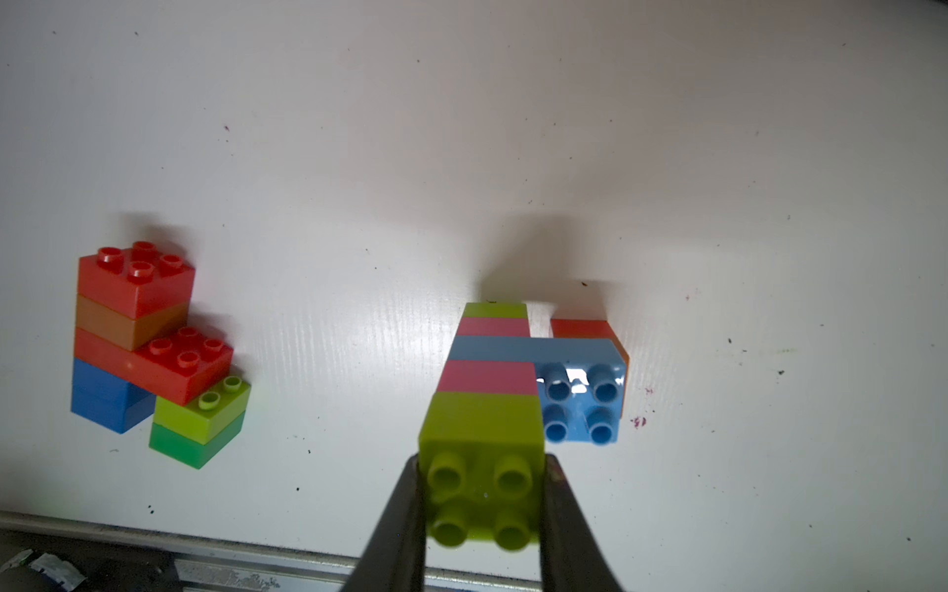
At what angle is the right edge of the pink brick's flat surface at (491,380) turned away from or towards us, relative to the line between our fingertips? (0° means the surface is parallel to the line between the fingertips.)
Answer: away by 1 degree
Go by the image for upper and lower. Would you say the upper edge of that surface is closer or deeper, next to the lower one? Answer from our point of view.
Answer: deeper
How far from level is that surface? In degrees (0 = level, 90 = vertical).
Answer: 90 degrees
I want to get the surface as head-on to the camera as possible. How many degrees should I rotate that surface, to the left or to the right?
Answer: turn it left by 4 degrees
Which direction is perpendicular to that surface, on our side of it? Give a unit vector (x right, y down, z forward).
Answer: (0.02, -0.96, -0.29)
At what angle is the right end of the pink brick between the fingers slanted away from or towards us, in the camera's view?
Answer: 0 degrees
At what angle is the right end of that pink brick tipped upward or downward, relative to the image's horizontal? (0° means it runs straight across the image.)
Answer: down by 2 degrees
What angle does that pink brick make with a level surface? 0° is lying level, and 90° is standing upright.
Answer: 1 degree
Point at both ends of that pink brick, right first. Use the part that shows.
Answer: (537,379) and (437,375)
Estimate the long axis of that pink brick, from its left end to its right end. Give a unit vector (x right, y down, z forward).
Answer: (1.00, 0.03, -0.05)
